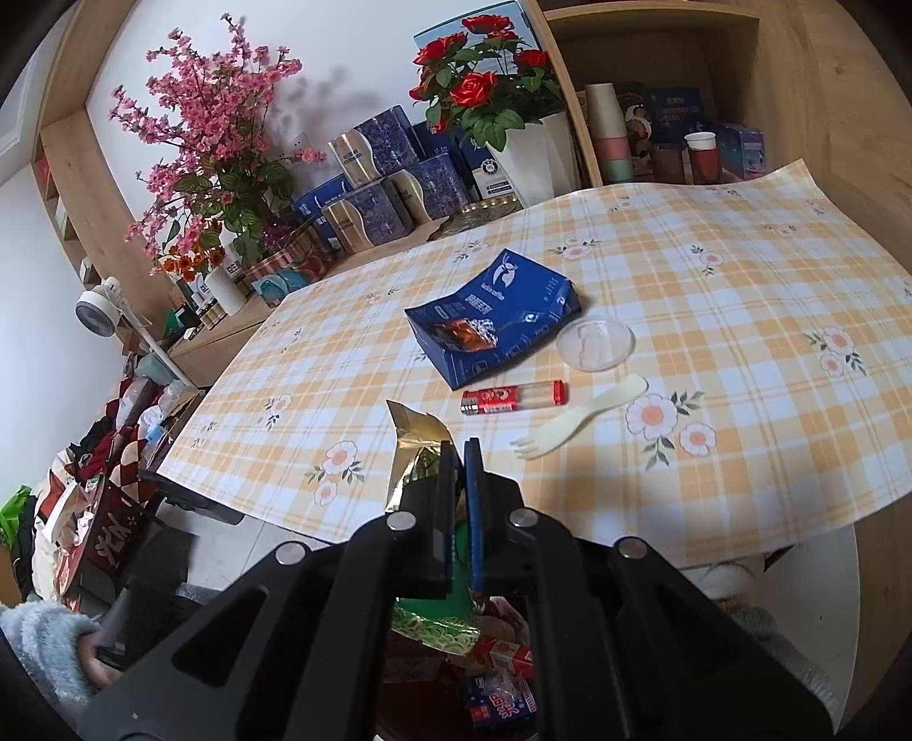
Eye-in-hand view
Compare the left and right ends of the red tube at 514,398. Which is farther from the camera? left
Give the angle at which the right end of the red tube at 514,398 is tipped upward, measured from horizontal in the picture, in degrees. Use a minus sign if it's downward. 8
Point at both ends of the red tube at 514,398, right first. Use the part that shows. 569,391 and 459,405
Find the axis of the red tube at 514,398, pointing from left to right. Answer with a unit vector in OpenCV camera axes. (0.94, -0.14, -0.32)
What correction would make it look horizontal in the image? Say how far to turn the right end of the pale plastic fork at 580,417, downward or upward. turn it down by 32°
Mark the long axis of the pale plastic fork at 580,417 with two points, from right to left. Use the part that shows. 643,376 and 515,455
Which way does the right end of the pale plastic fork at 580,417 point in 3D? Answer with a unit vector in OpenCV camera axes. (0.88, -0.48, 0.00)
